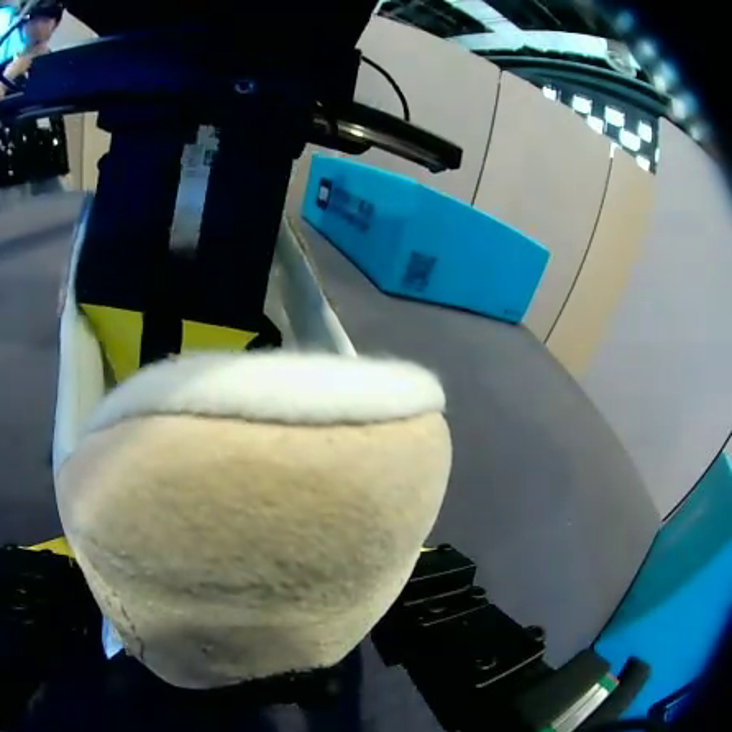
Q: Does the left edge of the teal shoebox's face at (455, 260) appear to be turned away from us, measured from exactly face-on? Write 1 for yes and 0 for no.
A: 0
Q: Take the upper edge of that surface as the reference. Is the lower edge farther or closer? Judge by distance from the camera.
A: farther
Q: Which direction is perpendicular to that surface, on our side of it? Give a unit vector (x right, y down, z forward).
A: [0.39, 0.62, -0.69]
